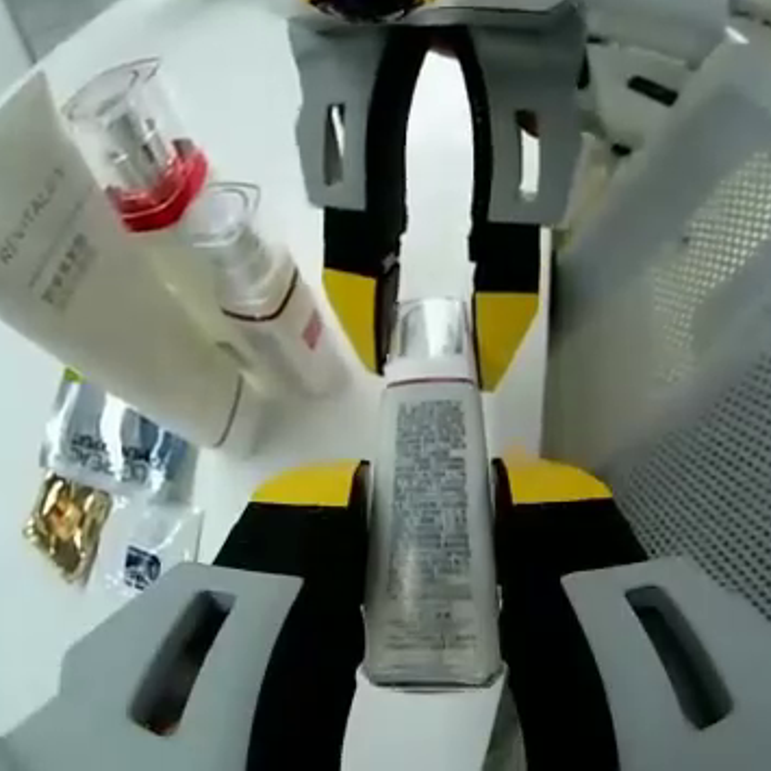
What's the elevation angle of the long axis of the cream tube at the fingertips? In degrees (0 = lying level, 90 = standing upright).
20°.

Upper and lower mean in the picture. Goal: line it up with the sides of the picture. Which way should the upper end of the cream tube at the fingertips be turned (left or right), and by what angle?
Turn it 1° left.

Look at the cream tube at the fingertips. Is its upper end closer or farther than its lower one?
Farther.

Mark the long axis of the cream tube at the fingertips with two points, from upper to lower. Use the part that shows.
(436,298) and (428,688)

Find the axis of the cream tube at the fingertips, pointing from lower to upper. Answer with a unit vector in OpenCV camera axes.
[0.09, -0.72, 0.69]

